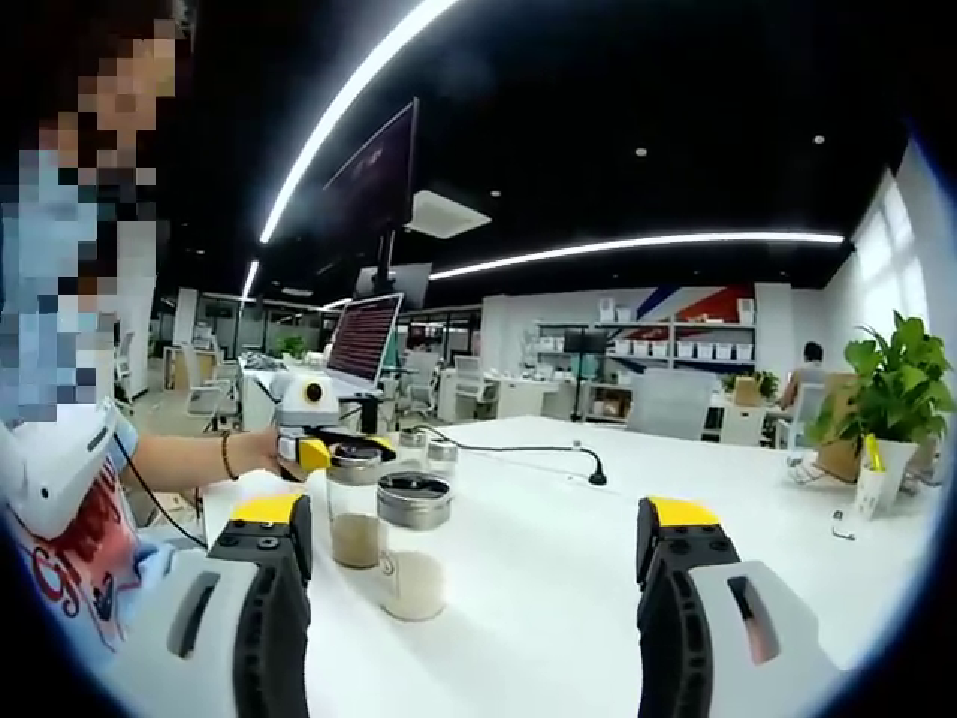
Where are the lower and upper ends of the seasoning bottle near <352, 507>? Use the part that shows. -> <358, 567> and <350, 445>
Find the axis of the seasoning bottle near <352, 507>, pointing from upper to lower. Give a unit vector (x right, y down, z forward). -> (-0.07, 1.00, -0.02)
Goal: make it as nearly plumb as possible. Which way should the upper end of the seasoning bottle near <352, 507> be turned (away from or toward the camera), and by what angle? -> turn it 1° toward the camera
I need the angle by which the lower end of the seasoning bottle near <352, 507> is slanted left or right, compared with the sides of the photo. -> 3° right
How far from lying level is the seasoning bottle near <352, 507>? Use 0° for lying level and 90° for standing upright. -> 89°
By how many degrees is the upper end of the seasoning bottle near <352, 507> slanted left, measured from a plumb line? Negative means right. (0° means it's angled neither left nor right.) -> 0
